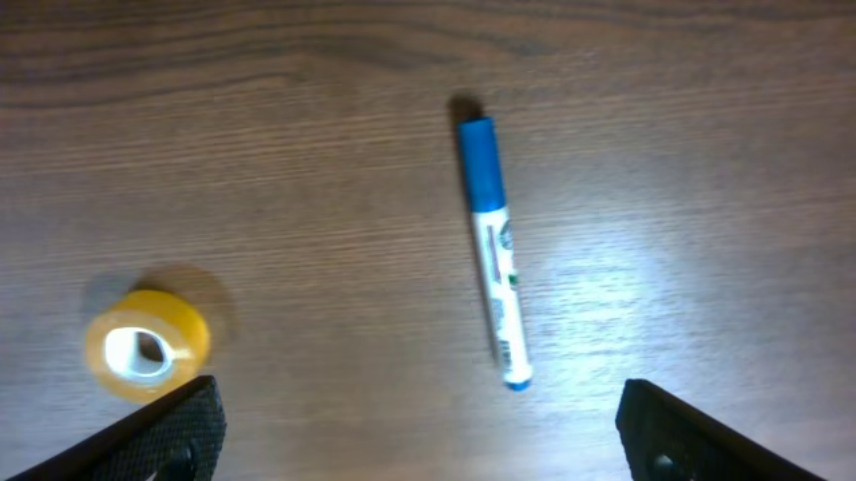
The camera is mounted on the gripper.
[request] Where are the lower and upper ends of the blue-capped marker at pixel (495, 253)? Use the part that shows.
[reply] (518, 391) and (473, 119)
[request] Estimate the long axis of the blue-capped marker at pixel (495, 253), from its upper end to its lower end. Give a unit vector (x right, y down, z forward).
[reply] (0.20, 0.91, 0.37)
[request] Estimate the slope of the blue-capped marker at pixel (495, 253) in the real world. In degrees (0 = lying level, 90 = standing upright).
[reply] 1°.
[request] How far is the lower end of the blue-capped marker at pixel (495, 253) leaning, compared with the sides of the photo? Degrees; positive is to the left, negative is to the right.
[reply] -9
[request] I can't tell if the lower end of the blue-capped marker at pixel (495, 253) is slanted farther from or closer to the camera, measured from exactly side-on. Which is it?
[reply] Farther.
